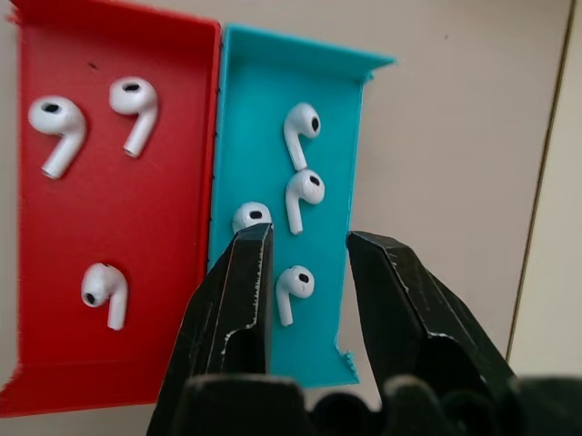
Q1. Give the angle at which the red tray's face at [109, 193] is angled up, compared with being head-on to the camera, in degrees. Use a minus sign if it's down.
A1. -4

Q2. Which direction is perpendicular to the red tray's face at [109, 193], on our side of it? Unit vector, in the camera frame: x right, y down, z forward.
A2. (0.29, 0.14, -0.95)

